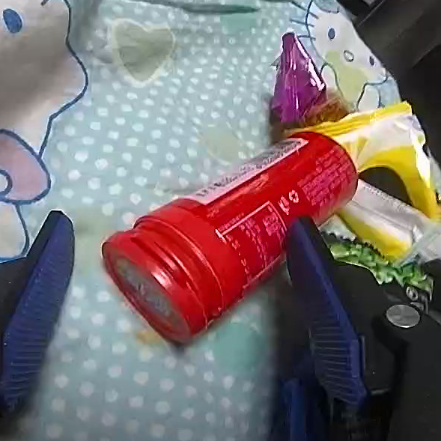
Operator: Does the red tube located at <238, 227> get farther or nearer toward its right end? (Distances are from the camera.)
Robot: Farther
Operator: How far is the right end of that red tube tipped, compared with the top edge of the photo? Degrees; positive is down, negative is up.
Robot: -38
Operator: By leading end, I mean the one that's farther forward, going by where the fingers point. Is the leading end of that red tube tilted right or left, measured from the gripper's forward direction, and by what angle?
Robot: 43 degrees right
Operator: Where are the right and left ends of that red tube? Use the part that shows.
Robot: <339, 143> and <132, 305>
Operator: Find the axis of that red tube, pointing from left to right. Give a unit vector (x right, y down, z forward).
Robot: (0.62, -0.45, 0.64)
